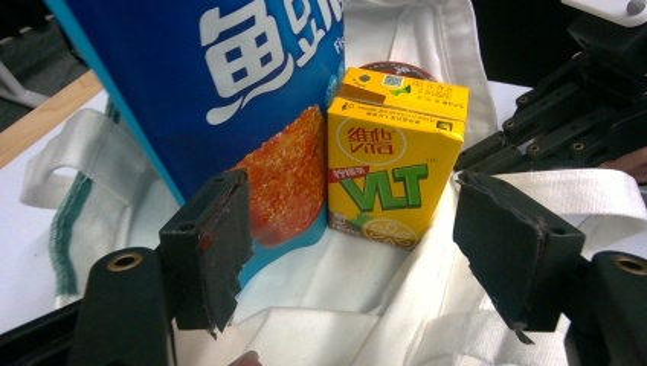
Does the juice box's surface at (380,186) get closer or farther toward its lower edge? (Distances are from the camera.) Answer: Farther
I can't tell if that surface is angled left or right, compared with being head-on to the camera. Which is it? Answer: Left
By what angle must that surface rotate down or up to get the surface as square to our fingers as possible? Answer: Turn it up by 33°
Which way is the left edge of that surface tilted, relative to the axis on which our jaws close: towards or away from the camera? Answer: Away from the camera
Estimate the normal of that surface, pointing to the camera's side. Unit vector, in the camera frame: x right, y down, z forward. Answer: [-0.32, 0.73, -0.61]
